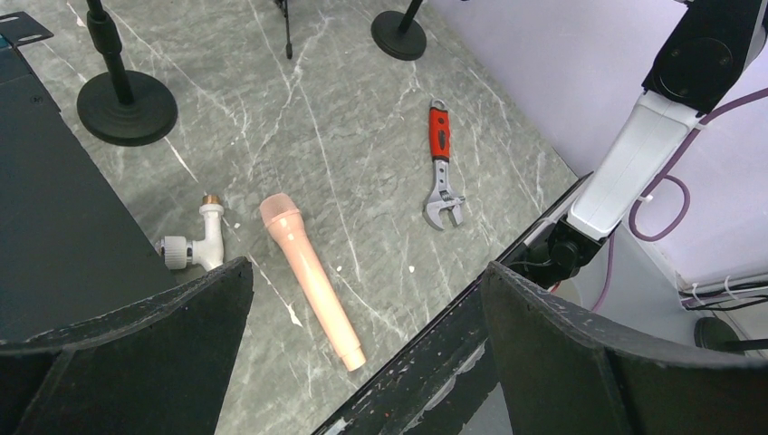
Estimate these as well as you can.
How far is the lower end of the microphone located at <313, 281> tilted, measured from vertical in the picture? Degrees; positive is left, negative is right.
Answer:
-27
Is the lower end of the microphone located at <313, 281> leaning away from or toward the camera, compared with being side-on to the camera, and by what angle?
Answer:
3° toward the camera
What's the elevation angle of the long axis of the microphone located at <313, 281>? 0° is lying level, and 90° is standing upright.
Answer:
5°
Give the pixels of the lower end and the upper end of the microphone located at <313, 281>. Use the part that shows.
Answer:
<358, 367> and <269, 196>
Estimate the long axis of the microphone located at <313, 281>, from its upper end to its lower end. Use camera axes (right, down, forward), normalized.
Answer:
(0.48, 0.87, -0.10)
